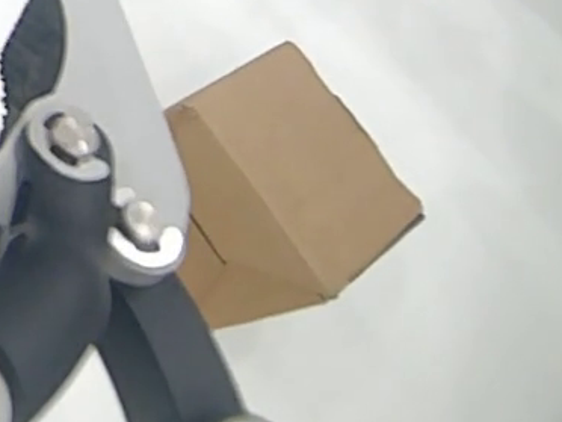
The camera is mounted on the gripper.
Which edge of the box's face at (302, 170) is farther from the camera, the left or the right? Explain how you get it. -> Normal (right, down, forward): (0.70, -0.31, -0.64)
Result: right
